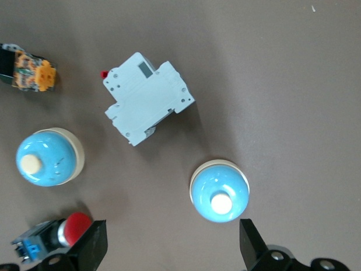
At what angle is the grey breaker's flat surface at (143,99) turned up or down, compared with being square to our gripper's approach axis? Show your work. Normal (right, down, forward): (-0.11, 0.14, -0.98)
Fingers: (0.02, -0.09, 1.00)
Result: down by 3 degrees
